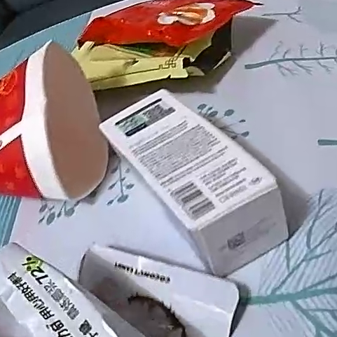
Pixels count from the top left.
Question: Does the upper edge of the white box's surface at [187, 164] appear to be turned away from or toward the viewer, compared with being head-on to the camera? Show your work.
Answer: Normal (right, down, forward): x=-0.29, y=-0.69, z=-0.66
Result: Away

